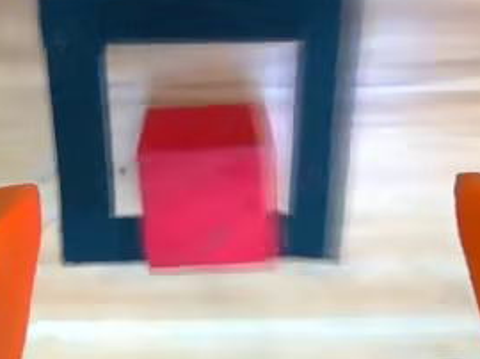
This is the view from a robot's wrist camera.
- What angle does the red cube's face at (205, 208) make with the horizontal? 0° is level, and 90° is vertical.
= 2 deg
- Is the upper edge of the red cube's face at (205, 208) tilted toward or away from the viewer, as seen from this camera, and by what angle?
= toward by 25 deg
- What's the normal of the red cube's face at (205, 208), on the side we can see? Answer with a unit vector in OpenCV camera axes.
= [0.03, 0.38, -0.92]
